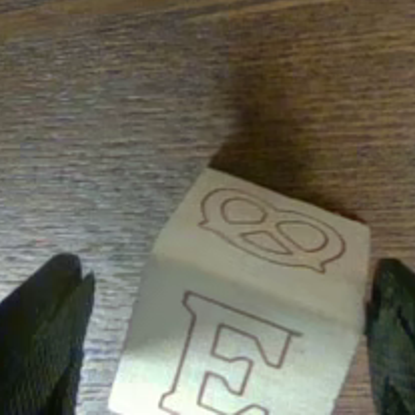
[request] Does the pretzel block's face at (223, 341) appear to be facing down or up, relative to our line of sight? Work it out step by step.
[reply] Normal (right, down, forward): x=-0.15, y=0.33, z=-0.93
Result: down
